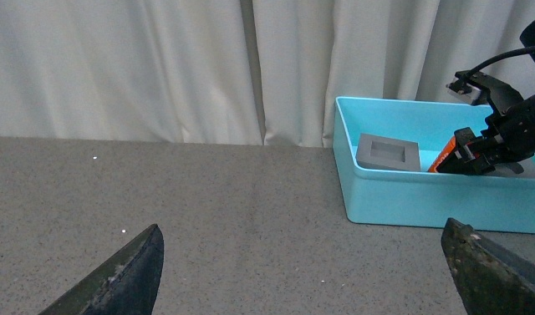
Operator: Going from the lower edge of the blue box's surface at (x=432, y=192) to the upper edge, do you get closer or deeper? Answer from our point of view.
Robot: Closer.
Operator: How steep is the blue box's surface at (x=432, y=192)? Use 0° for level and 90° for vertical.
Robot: 83°.
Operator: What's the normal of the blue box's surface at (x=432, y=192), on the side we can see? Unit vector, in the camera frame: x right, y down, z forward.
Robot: [-0.06, 0.62, -0.78]
